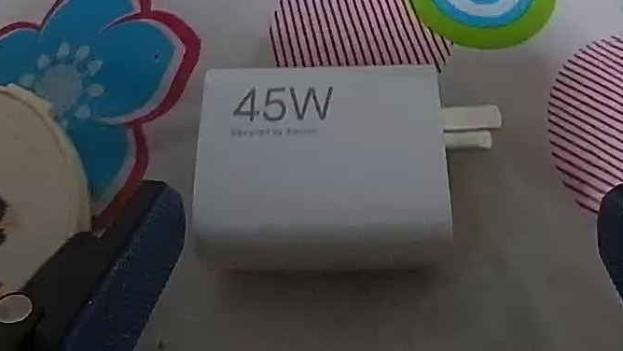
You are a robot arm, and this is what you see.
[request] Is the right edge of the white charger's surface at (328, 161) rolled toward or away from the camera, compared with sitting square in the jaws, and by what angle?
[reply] away from the camera by 2°
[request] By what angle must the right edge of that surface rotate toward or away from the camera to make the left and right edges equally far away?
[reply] turn it away from the camera by 4°
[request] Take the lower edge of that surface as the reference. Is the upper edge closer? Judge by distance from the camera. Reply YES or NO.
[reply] NO
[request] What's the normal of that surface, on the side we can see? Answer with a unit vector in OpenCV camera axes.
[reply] [-0.09, -0.32, -0.94]
